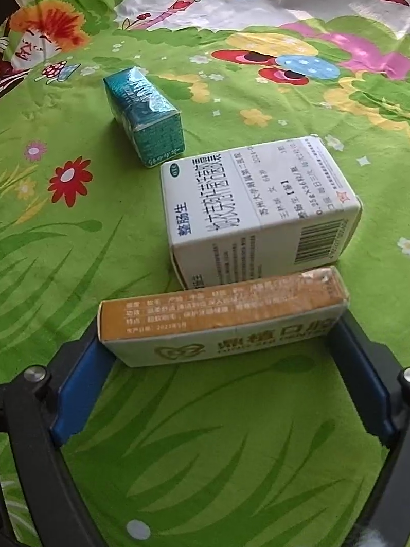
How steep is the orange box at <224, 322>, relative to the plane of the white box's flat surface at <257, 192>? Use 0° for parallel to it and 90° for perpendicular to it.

2°

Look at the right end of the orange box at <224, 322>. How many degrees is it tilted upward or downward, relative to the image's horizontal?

upward by 10°

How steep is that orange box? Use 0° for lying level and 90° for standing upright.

3°

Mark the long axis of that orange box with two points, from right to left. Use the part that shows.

<348, 296> and <99, 338>

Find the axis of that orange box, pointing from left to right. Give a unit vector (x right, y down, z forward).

[0.99, -0.16, -0.02]

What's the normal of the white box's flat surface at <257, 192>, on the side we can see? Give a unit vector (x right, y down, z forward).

[-0.12, -0.45, -0.89]

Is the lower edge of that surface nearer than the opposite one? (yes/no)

yes

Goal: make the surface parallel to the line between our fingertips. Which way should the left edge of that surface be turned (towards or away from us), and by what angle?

turn it towards us by 4°

